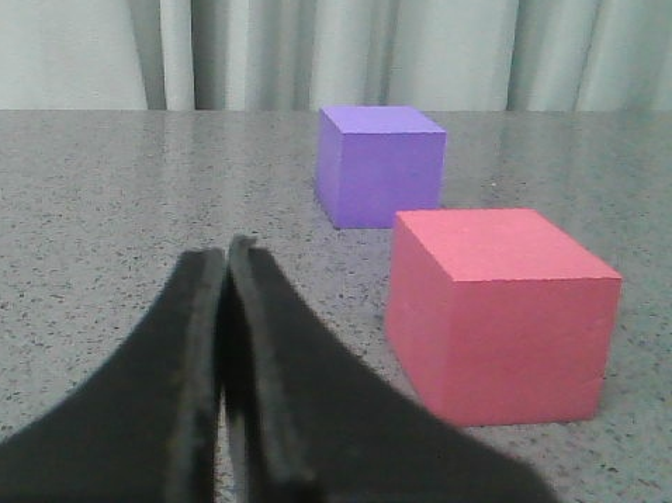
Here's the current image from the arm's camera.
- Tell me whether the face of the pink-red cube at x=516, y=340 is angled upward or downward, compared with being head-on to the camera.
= Down.
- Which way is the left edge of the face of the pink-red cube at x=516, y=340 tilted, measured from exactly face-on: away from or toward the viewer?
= Toward.
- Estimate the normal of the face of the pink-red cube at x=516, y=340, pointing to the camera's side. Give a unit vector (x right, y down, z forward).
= [0.22, 0.45, -0.87]
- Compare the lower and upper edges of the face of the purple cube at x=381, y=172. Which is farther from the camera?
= Lower.
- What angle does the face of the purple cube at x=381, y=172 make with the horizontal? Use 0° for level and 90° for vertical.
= 90 degrees.
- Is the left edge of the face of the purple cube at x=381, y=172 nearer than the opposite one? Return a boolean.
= True
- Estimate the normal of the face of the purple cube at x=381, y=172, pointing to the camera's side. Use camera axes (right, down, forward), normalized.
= [0.21, 0.44, -0.87]
